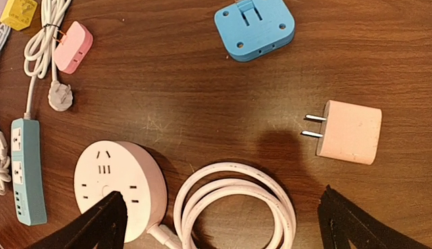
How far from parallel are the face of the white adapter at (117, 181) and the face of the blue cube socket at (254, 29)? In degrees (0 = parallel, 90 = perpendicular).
0°
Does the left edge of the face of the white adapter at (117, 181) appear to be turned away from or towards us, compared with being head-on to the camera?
Away from us
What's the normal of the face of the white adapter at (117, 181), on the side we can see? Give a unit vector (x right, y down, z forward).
(-0.29, -0.09, -0.95)
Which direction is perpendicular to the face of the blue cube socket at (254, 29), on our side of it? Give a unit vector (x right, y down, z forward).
(-0.29, -0.08, -0.95)
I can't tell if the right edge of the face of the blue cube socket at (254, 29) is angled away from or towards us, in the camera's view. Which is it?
Towards us
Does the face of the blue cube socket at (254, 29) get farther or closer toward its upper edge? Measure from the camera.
Farther
